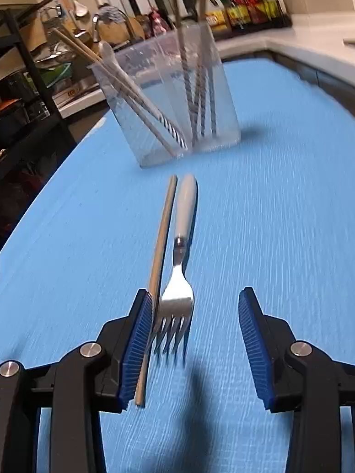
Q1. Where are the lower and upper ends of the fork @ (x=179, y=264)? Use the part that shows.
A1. (x=170, y=354) and (x=188, y=174)

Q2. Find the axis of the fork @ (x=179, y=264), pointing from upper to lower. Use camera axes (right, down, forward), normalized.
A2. [-0.09, 0.74, -0.66]

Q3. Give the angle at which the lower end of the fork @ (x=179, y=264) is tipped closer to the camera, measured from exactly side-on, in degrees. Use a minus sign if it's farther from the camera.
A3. 41

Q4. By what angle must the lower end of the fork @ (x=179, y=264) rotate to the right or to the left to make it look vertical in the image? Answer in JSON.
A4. {"turn": "right", "degrees": 6}

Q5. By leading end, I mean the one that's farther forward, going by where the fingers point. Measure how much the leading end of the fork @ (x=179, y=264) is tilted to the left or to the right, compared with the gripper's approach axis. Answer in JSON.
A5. {"direction": "right", "degrees": 3}

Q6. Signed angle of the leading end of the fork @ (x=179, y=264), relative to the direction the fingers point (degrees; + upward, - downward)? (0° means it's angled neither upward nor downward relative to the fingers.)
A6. 32

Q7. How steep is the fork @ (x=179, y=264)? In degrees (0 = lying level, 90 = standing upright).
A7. 4 deg

